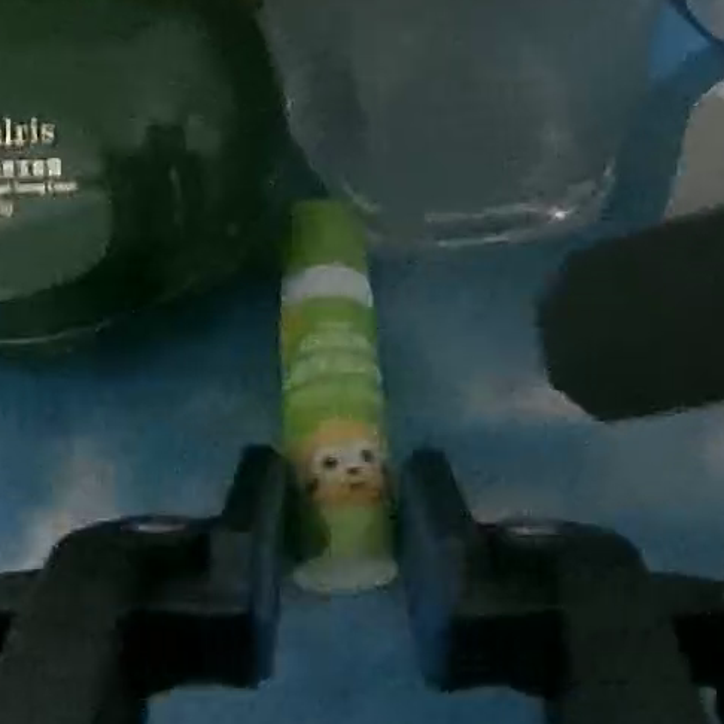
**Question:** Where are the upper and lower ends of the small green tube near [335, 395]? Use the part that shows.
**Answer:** [320, 196] and [350, 593]

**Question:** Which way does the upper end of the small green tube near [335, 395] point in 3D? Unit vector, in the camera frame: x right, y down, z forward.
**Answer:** [-0.08, -0.85, 0.52]

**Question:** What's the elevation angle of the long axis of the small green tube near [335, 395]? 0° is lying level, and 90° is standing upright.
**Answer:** 1°

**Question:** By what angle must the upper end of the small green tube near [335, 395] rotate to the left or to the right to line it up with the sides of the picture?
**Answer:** Turn it right by 4°

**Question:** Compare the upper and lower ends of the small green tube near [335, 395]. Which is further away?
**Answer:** Upper

